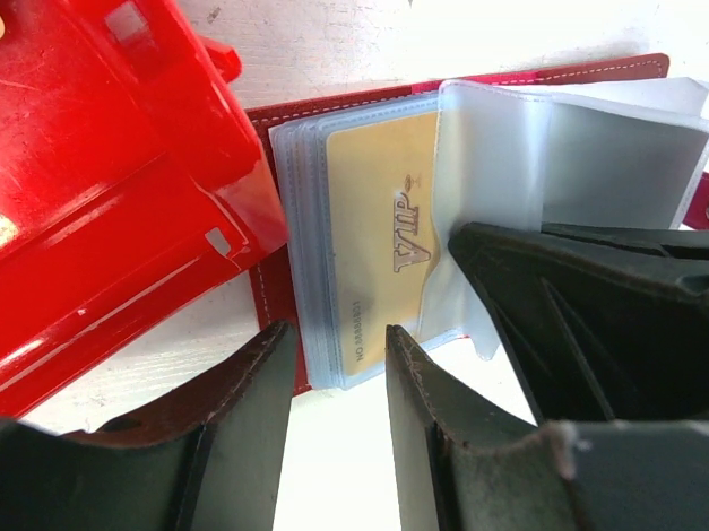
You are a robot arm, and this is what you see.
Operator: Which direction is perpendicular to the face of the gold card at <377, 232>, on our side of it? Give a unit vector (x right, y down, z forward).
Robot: (0.38, 0.45, -0.81)
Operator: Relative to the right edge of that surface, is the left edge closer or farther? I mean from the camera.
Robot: Closer.
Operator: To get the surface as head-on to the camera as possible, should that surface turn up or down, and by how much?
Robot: Turn it up by 25 degrees.
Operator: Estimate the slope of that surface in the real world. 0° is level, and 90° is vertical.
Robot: 2 degrees.
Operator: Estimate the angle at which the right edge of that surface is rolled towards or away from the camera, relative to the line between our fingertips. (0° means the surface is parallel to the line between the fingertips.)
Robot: Away by 23 degrees.
